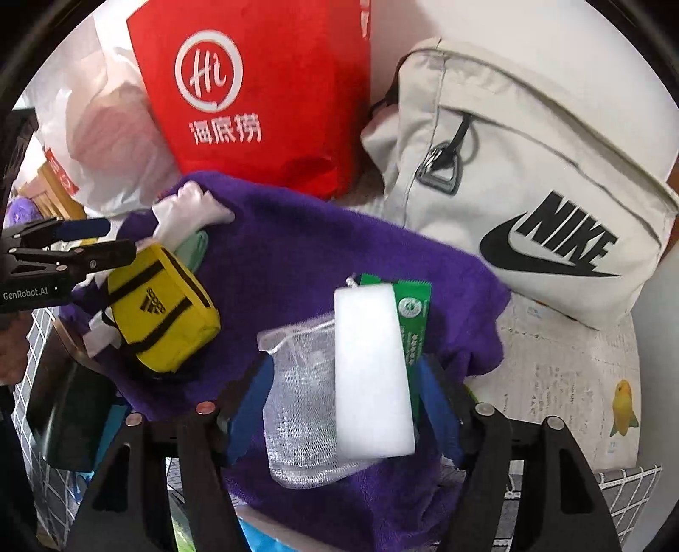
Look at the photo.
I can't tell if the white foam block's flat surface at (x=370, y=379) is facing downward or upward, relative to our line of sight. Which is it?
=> up
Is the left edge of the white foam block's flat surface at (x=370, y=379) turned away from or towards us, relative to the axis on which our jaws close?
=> away
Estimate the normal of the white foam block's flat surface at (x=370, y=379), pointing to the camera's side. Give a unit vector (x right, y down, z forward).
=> [-0.18, -0.51, -0.84]
